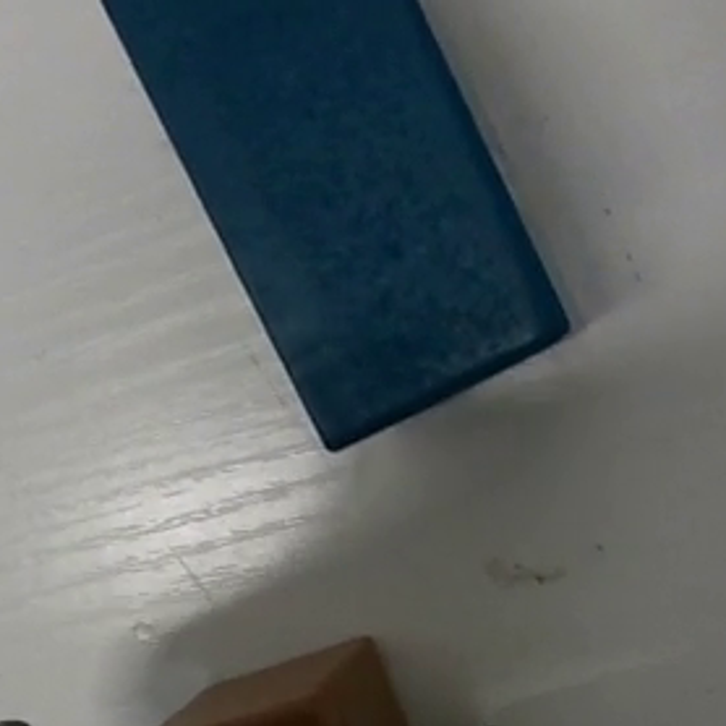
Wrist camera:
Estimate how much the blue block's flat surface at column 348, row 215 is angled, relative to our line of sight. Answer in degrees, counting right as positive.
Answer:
-16
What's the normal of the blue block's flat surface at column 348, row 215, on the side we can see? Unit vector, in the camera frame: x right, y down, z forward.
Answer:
x=-0.27, y=0.06, z=-0.96
